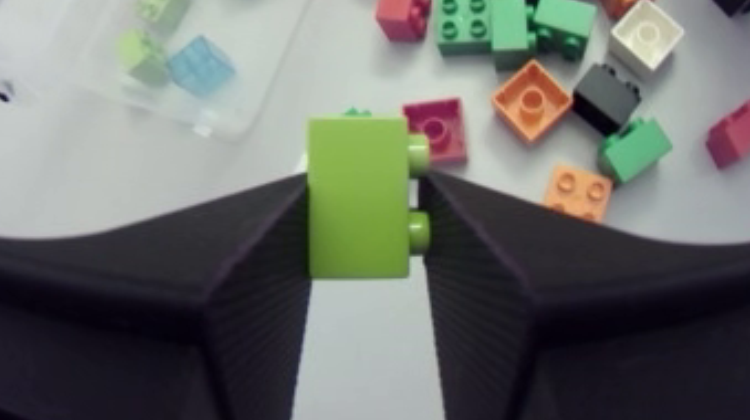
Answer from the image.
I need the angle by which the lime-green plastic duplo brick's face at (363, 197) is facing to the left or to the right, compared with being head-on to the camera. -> To the left by 1°
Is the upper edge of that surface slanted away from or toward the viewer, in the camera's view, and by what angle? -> Toward the viewer by 4°
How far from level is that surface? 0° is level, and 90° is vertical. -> 20°
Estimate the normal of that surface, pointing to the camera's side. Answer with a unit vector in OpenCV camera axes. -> (0.01, 0.10, -0.99)
